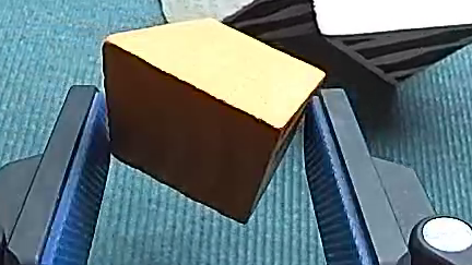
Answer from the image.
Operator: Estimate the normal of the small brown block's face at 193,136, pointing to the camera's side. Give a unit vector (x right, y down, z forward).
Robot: x=-0.42, y=0.69, z=-0.58
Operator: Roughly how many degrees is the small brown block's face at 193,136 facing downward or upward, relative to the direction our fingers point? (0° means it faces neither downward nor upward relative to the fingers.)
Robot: 19 degrees downward
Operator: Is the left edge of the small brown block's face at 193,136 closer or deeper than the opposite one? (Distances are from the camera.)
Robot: Deeper
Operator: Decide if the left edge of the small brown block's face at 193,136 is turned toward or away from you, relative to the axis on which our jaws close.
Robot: Away from me
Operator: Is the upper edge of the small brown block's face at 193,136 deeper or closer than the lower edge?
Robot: Closer
